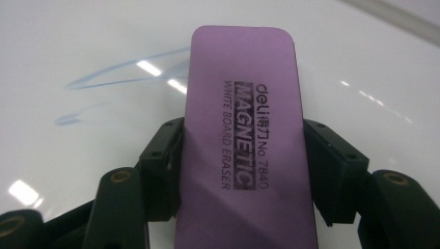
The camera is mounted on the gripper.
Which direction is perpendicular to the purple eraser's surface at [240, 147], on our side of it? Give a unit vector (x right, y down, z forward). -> [0.01, -0.30, -0.95]
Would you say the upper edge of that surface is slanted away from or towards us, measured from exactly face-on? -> away
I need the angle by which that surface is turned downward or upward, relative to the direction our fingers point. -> up by 35 degrees
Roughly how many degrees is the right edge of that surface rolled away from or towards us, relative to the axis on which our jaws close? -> 0 degrees
